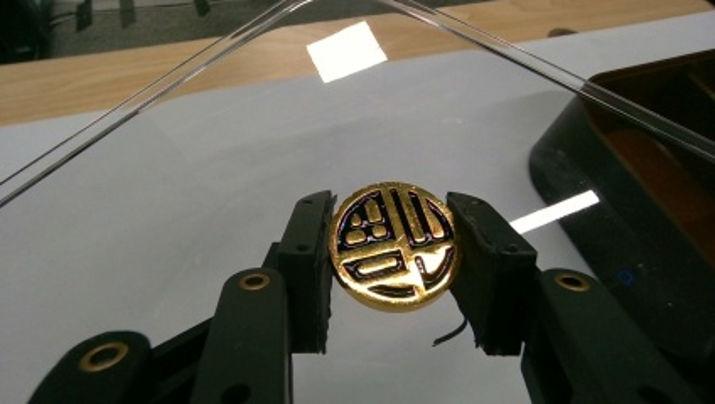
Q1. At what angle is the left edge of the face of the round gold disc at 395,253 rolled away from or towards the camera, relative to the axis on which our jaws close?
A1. Away by 1°

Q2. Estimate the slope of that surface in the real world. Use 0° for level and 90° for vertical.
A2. 8°

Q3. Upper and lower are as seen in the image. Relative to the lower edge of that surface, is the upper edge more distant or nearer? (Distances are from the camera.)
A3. More distant

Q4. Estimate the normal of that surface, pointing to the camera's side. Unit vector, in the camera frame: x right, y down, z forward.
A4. [-0.02, -0.56, -0.83]

